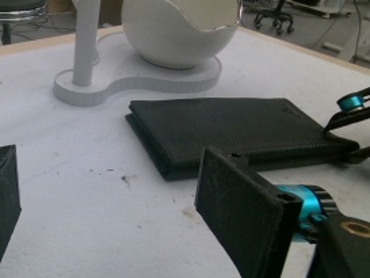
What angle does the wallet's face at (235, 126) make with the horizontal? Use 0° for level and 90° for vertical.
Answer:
0 degrees
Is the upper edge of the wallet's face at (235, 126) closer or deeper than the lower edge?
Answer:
deeper
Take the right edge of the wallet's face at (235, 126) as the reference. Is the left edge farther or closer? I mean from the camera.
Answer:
closer
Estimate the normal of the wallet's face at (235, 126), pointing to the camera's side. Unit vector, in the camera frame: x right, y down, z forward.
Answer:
[0.31, -0.79, -0.53]
